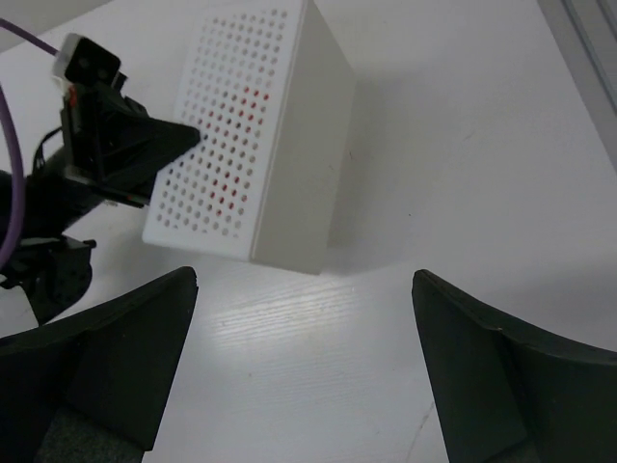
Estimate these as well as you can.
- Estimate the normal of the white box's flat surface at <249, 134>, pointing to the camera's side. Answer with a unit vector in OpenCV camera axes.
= (-0.31, -0.16, -0.94)
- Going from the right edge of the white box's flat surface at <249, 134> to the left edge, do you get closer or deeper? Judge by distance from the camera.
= Deeper.
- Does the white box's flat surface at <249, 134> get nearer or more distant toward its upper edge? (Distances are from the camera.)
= More distant.
